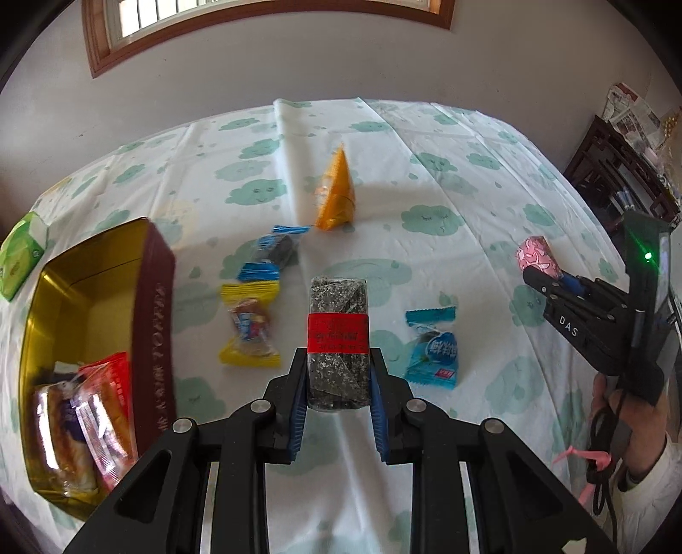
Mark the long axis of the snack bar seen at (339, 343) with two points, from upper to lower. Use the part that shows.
(341, 277) and (338, 410)

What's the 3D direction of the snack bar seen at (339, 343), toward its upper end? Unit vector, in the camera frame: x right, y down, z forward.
[0.02, -0.86, 0.51]

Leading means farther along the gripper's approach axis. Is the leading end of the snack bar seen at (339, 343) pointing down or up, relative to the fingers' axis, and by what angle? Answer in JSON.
{"direction": "up", "degrees": 47}

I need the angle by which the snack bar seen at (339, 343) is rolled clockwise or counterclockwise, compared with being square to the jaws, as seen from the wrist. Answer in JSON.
{"direction": "clockwise", "degrees": 2}

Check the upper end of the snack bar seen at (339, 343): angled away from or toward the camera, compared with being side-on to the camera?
away

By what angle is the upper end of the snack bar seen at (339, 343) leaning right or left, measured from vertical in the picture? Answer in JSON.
{"direction": "right", "degrees": 1}

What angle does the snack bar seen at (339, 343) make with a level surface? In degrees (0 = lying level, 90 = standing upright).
2°

